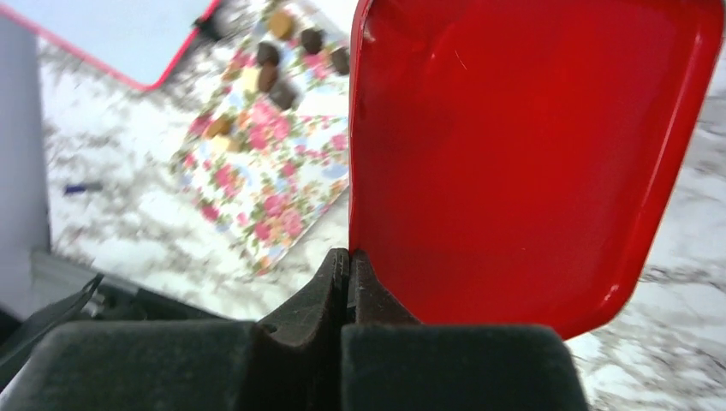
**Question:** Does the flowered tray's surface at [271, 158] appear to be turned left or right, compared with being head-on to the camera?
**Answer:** Left

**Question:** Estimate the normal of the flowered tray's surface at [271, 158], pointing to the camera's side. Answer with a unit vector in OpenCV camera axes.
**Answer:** [-0.37, 0.17, -0.91]

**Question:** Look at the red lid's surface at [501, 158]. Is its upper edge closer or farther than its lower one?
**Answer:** Closer

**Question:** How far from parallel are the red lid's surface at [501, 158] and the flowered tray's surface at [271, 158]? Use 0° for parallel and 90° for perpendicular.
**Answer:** 41 degrees

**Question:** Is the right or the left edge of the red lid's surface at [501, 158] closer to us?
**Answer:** The left edge

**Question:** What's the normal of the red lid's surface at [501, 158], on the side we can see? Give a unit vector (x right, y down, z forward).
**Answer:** [0.32, 0.29, -0.90]

